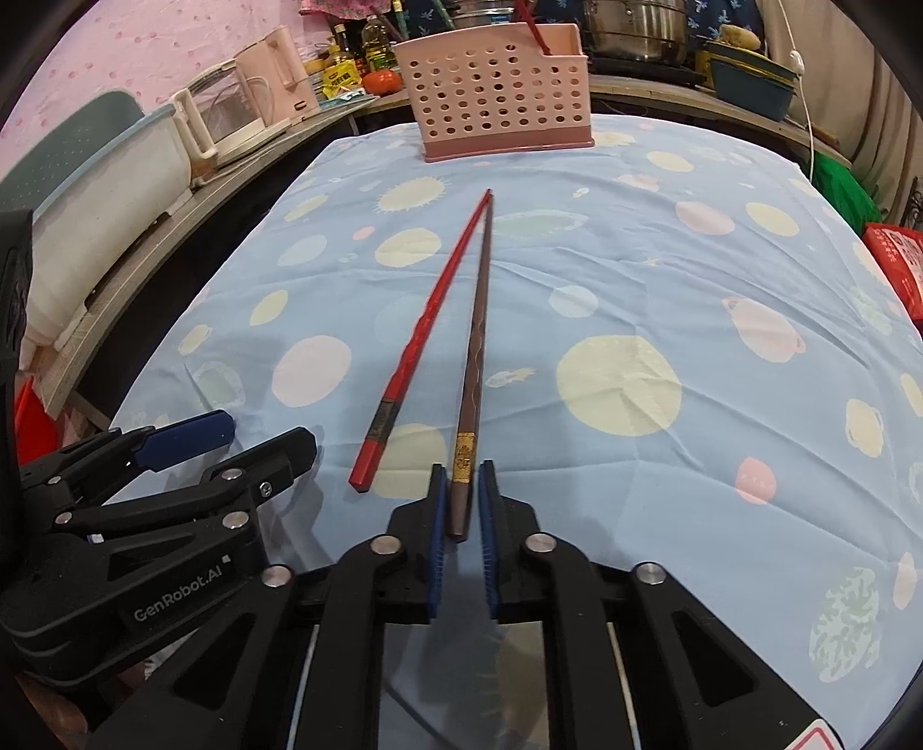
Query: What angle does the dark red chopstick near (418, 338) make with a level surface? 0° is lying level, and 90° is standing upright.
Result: 1°
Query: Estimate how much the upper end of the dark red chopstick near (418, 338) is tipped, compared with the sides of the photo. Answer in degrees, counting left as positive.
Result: -24
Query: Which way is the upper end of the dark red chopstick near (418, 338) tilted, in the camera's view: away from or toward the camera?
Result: away
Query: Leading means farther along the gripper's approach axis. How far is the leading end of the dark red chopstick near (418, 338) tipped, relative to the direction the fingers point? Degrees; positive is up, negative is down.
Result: 43
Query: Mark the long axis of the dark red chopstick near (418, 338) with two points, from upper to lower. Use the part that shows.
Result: (488, 189) and (356, 491)
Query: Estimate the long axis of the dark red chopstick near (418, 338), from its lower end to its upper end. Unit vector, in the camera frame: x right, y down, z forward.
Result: x=0.26, y=-0.80, z=0.55
